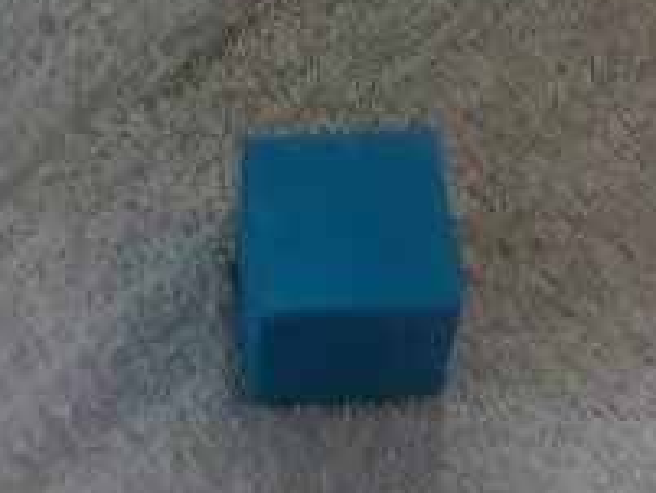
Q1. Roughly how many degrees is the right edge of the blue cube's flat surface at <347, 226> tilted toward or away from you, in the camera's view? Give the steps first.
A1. Normal (right, down, forward): (0.04, -0.43, -0.90)
Result: 3° away

